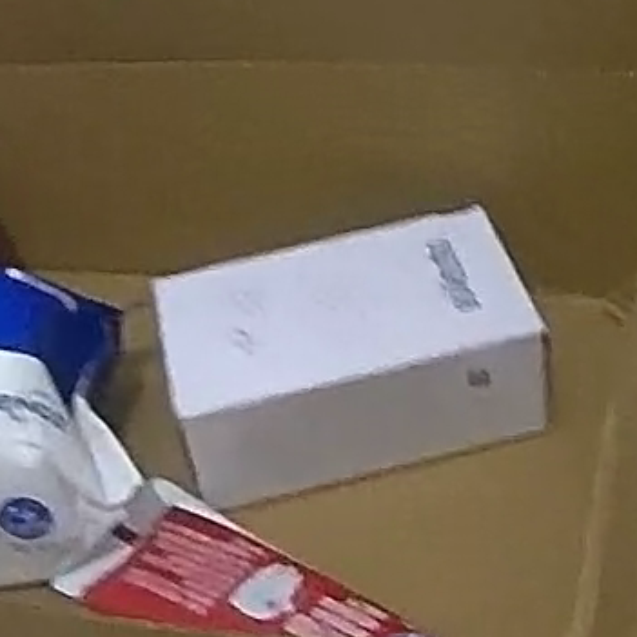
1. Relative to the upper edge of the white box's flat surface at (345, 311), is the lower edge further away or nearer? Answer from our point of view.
Nearer
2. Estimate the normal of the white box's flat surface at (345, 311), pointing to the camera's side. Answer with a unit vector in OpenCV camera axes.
x=-0.14, y=-0.74, z=-0.65
